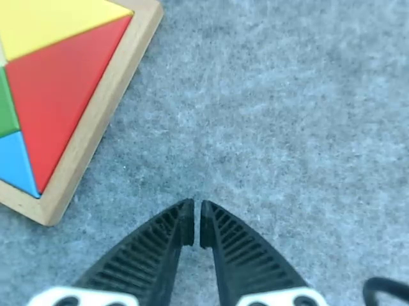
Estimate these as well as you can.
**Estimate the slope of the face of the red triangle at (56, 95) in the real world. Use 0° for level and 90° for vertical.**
1°.

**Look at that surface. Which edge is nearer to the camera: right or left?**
The right edge.

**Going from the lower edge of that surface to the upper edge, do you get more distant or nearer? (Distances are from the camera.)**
More distant.

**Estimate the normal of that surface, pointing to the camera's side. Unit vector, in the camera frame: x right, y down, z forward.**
[-0.07, -0.13, -0.99]

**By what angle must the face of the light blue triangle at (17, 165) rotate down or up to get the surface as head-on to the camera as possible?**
Turn it 6° down.

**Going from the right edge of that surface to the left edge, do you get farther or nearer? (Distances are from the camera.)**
Farther.

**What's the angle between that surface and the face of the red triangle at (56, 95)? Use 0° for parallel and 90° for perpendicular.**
1°.

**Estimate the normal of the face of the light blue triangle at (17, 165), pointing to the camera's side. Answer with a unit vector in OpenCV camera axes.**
[-0.10, -0.12, -0.99]

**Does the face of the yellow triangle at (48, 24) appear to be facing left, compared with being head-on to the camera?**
Yes.

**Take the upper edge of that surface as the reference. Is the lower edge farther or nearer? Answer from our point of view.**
Nearer.

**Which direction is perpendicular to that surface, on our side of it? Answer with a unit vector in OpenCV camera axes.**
[-0.09, -0.14, -0.99]

